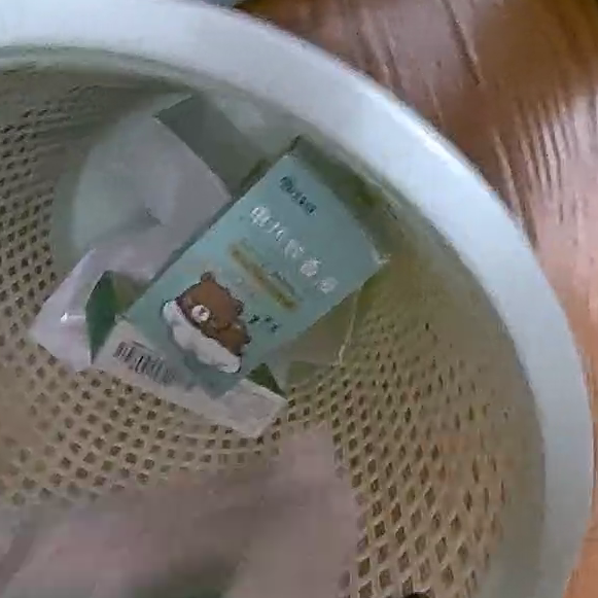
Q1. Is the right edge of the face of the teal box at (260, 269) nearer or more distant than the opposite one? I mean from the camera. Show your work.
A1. Normal (right, down, forward): (-0.09, 0.38, -0.92)
Result: nearer

